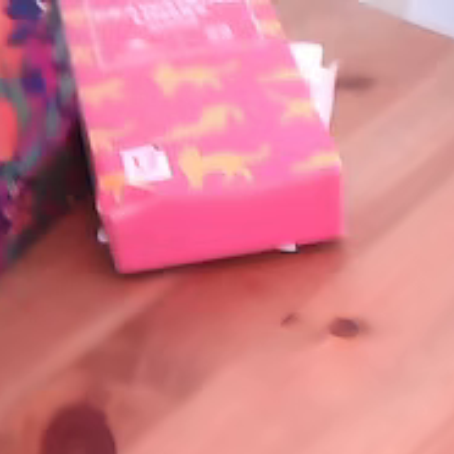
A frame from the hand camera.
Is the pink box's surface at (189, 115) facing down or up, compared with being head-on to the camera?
Up.
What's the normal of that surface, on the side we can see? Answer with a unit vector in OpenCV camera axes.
(-0.09, -0.81, -0.58)
